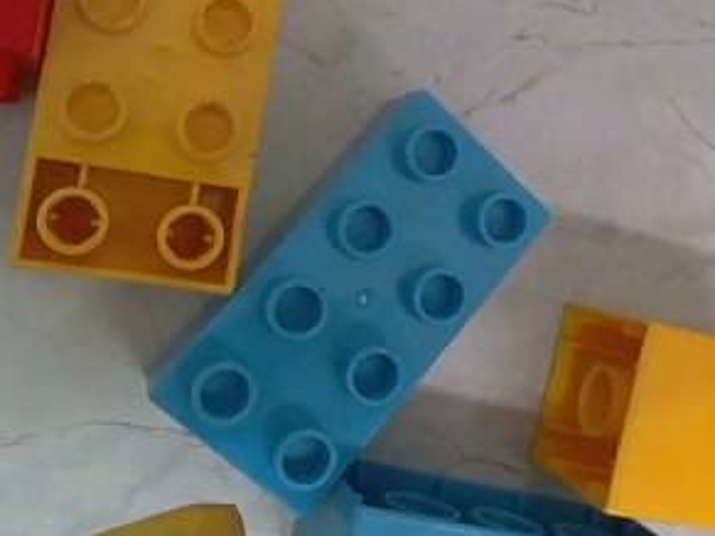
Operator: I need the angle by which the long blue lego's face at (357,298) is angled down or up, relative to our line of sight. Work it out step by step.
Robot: Normal (right, down, forward): [0.23, 0.06, -0.97]
Result: 5 degrees down
